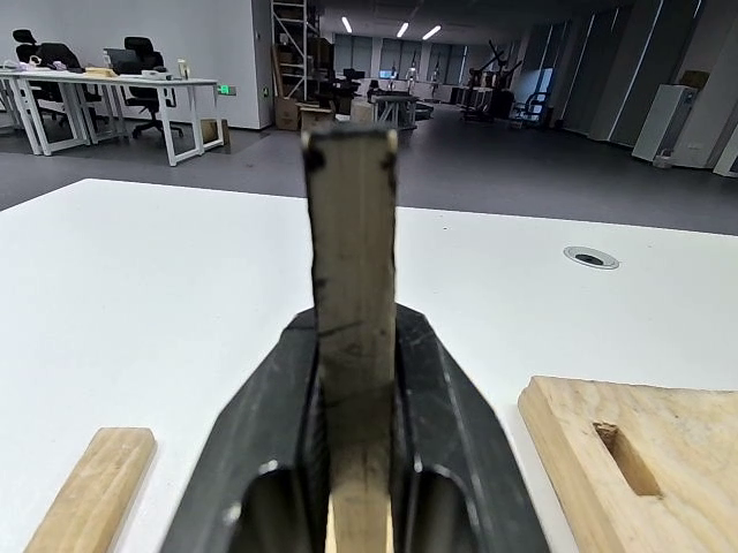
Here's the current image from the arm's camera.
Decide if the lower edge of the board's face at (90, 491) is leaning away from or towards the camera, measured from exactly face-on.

Towards.

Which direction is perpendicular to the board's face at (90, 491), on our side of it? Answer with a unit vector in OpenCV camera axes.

x=0.13, y=-0.87, z=-0.47

